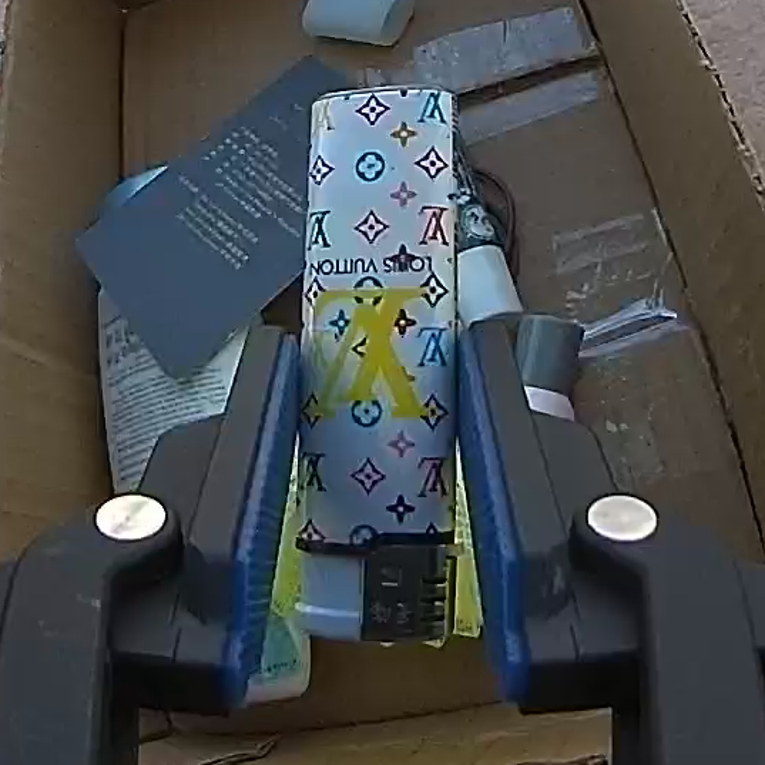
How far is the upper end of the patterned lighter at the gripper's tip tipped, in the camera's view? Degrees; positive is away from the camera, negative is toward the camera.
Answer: 5
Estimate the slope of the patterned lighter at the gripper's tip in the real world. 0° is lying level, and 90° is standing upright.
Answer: 10°
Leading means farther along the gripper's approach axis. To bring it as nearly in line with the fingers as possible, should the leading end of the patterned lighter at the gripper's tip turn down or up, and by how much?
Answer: turn it down by 55°
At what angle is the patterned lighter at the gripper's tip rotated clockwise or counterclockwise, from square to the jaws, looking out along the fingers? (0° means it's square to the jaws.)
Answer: clockwise by 2°
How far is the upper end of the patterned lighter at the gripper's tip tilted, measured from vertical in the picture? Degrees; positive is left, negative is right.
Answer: -2
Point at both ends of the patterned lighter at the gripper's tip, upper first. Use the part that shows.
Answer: column 389, row 86 and column 370, row 638
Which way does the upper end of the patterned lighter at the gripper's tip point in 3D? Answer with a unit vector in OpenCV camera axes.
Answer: (0.03, -1.00, 0.06)
